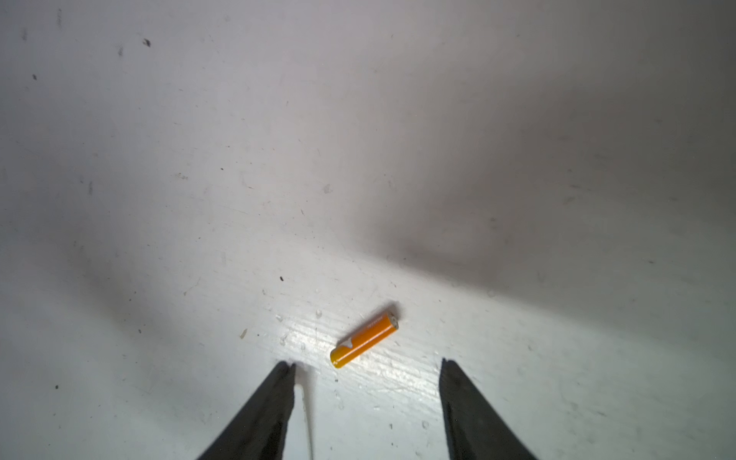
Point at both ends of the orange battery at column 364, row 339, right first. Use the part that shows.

column 395, row 318 and column 332, row 362

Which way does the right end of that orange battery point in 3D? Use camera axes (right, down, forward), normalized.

(0.77, -0.59, -0.24)

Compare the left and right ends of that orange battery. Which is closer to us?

the right end

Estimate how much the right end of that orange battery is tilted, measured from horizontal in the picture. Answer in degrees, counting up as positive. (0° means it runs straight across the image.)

35

